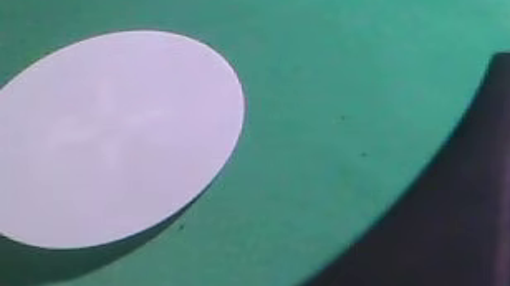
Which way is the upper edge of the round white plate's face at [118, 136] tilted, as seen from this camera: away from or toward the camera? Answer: away
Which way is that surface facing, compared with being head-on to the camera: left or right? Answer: left
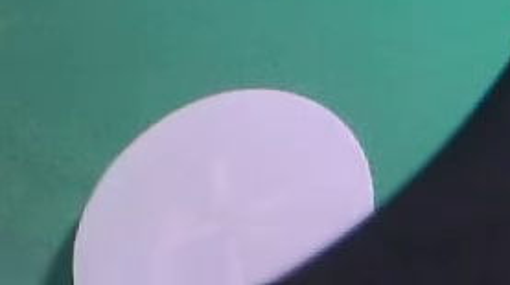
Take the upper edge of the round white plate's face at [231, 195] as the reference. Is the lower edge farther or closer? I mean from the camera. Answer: closer
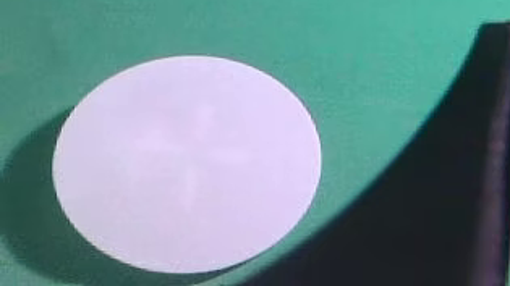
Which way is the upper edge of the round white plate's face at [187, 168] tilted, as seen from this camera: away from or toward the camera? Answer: away
